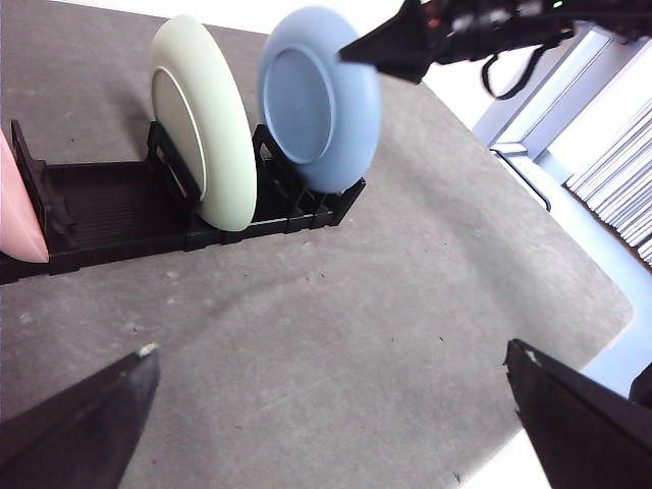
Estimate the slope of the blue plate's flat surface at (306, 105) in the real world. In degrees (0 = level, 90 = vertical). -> 77°
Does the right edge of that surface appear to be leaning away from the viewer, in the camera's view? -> nope
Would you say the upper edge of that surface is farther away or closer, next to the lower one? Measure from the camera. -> closer
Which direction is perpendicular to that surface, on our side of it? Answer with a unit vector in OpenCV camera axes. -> [-0.82, 0.29, -0.49]
